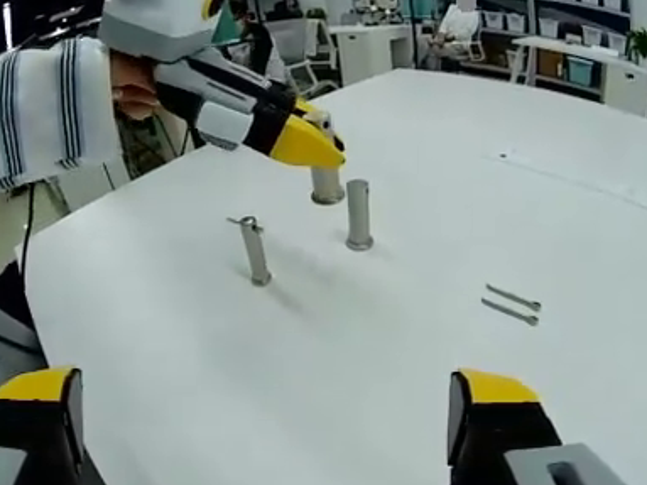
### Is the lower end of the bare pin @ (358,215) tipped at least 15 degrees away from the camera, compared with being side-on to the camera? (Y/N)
Y

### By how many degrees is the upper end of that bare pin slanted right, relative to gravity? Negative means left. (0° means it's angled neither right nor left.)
0

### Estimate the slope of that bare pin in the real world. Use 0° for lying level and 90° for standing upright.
89 degrees

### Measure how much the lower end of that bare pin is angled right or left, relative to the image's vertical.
2 degrees right

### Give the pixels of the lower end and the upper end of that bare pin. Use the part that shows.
(359,251) and (357,179)

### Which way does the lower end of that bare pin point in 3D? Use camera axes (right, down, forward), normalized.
x=0.07, y=0.81, z=0.58

